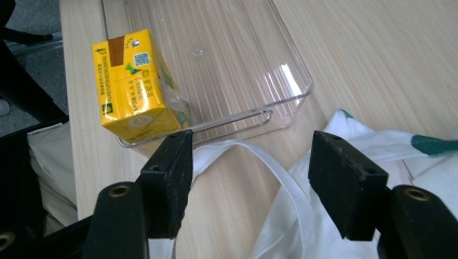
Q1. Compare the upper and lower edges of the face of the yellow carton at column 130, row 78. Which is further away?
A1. Upper

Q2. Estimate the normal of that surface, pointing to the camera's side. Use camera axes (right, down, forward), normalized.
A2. (-0.05, -0.33, -0.94)

